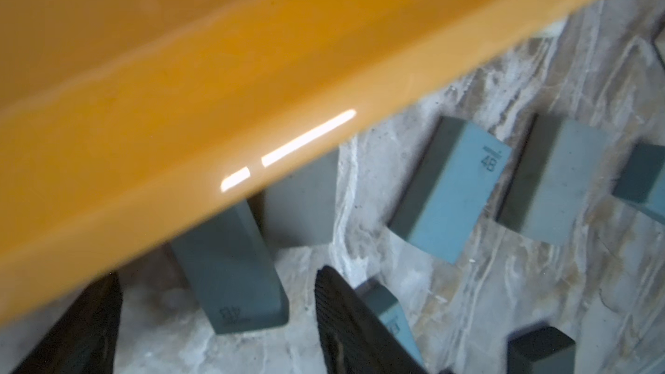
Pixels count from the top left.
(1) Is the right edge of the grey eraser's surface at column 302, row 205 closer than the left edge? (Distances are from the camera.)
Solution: No
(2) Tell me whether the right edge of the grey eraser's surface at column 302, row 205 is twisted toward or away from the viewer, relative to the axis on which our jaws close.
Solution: Away
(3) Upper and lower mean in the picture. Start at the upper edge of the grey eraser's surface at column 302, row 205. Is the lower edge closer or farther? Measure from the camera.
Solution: Farther
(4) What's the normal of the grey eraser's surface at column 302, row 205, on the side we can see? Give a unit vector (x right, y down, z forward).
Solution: (0.51, 0.32, -0.80)
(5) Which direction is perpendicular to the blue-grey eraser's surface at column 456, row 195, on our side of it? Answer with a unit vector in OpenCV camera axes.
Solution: (0.50, 0.35, -0.79)
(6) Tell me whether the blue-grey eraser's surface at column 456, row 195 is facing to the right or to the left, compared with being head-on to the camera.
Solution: Right
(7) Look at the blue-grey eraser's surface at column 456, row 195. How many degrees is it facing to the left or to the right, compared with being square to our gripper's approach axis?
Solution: Right by 12 deg
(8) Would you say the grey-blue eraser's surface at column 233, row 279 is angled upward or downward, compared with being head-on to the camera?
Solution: Down
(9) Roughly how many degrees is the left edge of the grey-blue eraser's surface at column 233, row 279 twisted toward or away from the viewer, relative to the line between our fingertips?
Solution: Away by 6 deg
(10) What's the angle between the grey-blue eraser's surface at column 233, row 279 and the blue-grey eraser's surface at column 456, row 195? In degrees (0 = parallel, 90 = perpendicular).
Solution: 18 deg
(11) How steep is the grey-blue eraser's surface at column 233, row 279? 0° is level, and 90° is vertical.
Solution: 19 deg
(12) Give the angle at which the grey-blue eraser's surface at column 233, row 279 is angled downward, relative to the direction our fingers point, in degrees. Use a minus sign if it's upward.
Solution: -15
